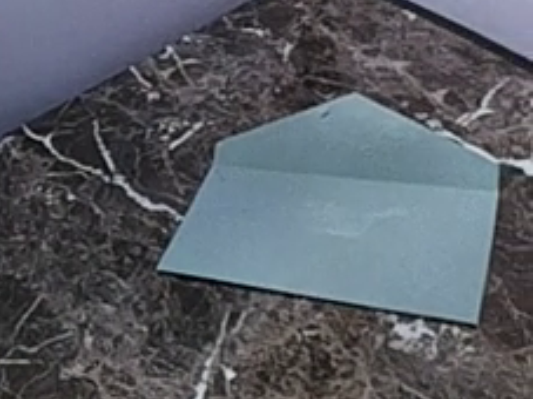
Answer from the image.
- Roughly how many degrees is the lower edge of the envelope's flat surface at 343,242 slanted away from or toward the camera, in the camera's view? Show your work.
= Normal (right, down, forward): [-0.14, -0.68, -0.72]
Result: toward the camera by 40°
